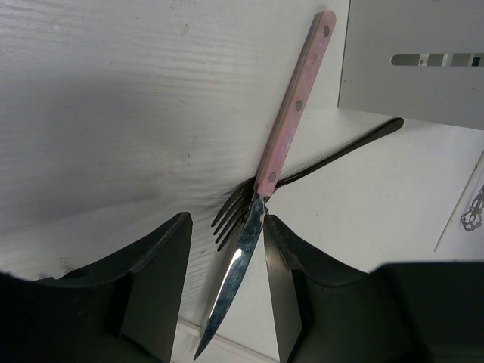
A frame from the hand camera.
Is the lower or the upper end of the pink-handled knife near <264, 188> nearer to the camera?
The upper end.
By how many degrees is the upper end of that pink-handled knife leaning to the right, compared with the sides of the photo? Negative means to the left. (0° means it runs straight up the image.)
20
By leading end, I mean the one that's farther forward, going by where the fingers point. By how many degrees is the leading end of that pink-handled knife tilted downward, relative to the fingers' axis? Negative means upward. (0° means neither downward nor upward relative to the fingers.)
-48
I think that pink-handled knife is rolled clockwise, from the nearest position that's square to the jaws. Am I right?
Yes.
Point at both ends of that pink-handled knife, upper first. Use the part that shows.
<327, 10> and <202, 362>
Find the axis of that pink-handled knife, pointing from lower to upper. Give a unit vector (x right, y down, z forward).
[0.32, -0.94, -0.13]
